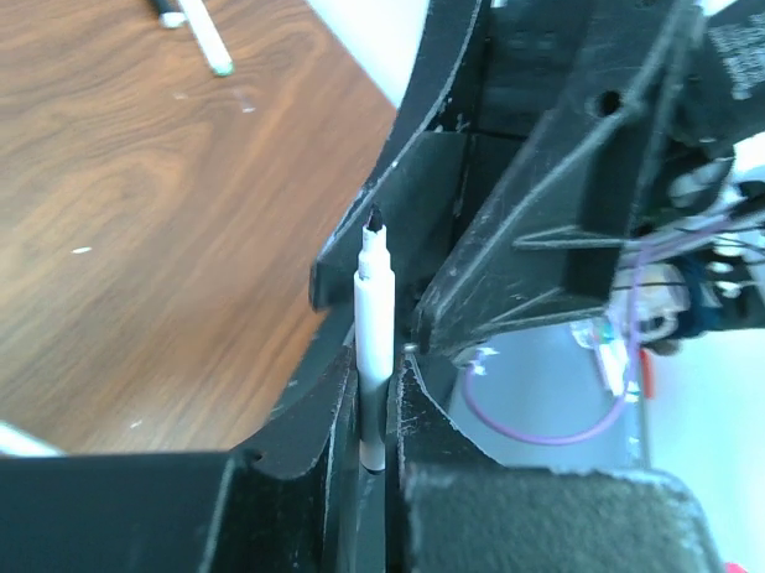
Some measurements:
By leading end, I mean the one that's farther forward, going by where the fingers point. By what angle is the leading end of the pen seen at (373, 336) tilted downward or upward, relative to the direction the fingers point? 71° upward.
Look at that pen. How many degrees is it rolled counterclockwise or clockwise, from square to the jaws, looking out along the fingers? 2° clockwise.
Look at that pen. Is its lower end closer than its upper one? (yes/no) No.
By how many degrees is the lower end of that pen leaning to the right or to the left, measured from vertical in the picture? 1° to the left.
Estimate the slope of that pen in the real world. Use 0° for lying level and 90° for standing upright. 40°.
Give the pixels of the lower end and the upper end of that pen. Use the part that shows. (372, 472) and (375, 207)
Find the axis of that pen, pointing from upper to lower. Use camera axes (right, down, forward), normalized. x=-0.02, y=0.87, z=0.49
